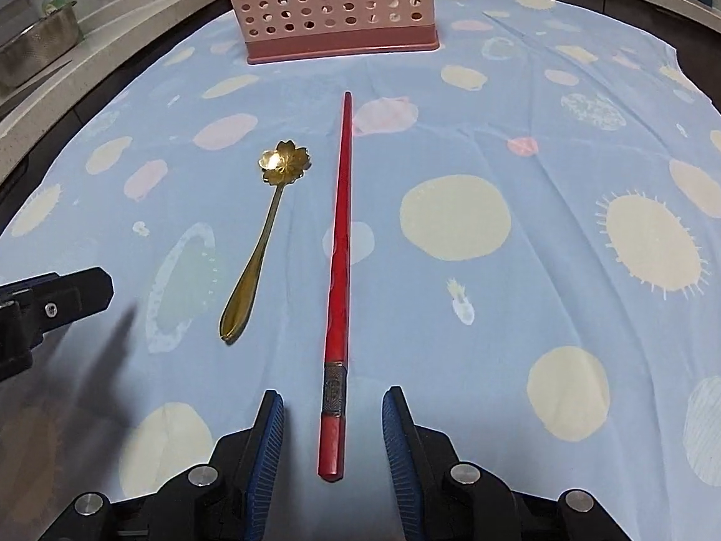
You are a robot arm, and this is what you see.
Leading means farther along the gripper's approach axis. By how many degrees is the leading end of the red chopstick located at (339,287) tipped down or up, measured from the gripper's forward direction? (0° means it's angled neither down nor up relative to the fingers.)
43° up
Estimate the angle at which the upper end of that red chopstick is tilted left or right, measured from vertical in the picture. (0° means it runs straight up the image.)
3° right
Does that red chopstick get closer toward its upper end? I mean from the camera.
no
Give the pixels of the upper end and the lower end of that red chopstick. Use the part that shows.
(348,91) and (330,482)
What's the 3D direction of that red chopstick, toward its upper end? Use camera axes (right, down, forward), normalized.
(0.01, -0.79, 0.61)
